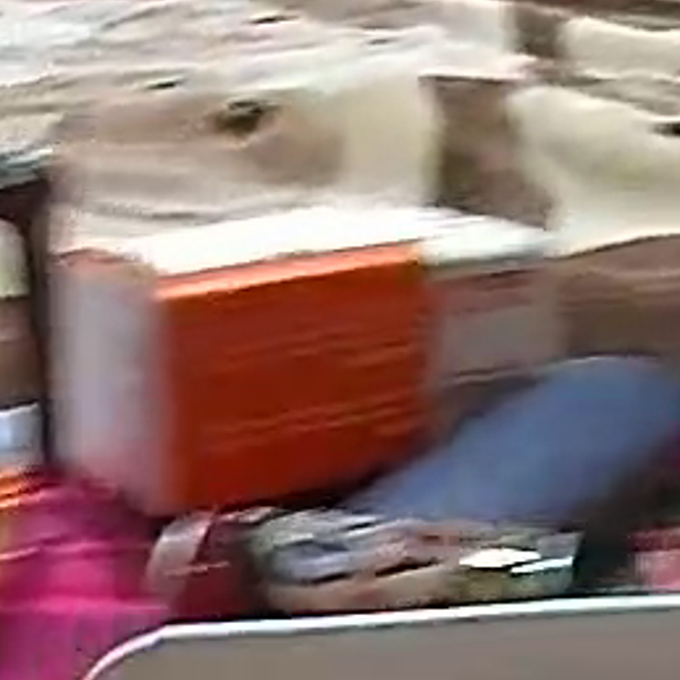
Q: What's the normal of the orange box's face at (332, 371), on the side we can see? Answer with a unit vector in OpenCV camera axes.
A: x=0.47, y=0.13, z=-0.87
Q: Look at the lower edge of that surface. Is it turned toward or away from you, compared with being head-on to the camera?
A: Away.
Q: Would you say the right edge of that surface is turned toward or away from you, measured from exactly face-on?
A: Away.
